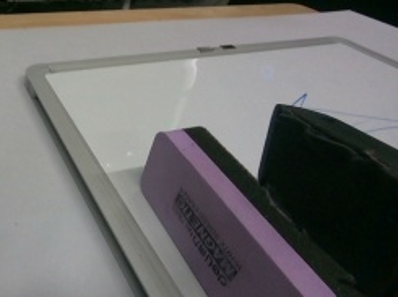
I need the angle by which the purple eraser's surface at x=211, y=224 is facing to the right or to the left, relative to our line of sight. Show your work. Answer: Normal (right, down, forward): x=-0.78, y=0.12, z=-0.62
Result: to the left by 52°
